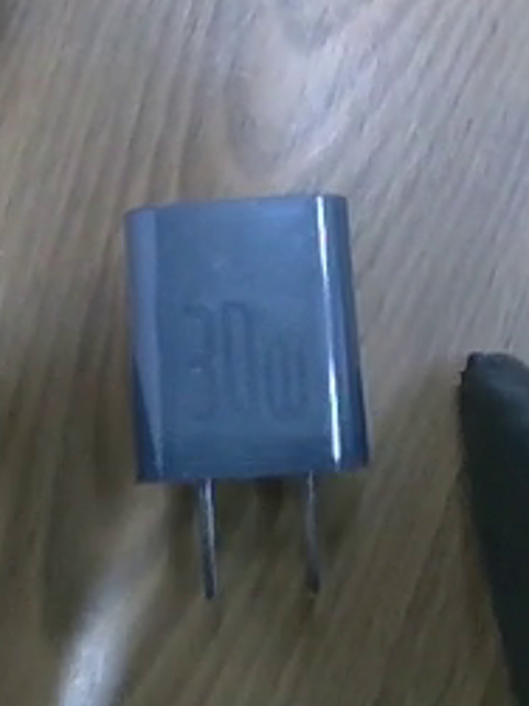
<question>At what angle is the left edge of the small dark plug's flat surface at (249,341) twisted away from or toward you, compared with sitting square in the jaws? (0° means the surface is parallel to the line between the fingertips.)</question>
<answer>Away from me by 1 degree.</answer>
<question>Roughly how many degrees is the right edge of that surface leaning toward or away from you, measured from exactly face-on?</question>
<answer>Toward me by 2 degrees.</answer>
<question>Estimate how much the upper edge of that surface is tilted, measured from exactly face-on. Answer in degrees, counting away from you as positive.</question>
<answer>4</answer>
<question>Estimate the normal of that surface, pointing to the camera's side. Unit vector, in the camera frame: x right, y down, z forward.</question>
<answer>[-0.03, -0.06, -1.00]</answer>
